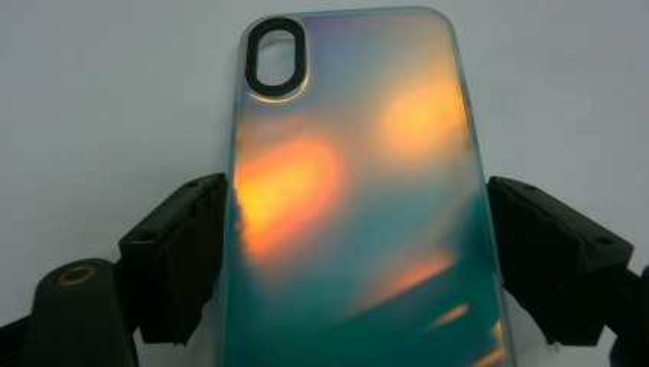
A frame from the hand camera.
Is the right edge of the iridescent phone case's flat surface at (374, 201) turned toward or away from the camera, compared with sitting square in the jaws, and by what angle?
0 degrees.
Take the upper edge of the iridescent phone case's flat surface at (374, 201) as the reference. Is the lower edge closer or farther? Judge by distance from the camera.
Closer.
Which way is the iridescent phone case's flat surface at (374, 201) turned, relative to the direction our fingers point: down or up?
Up.
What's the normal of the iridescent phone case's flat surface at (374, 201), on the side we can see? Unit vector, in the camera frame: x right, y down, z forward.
x=0.00, y=-0.26, z=-0.97
